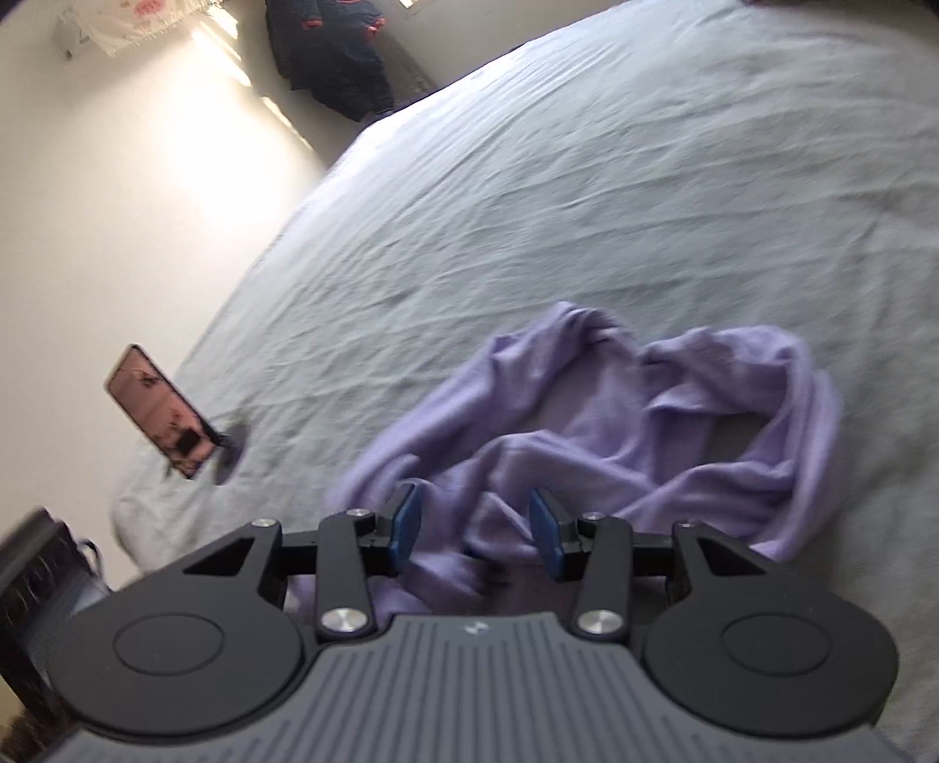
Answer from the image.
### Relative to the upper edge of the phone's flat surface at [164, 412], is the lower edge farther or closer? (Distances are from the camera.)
Farther.

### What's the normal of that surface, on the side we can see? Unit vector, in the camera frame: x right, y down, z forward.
x=0.22, y=0.14, z=-0.97

